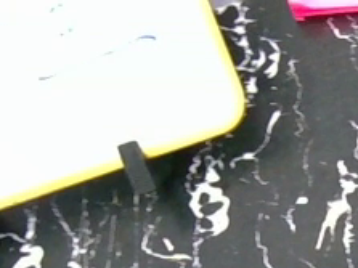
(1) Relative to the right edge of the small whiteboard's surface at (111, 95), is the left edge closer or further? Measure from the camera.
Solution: further
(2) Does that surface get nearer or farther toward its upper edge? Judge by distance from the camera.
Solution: farther
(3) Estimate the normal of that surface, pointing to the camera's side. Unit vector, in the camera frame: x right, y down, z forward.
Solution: (-0.41, -0.18, -0.89)
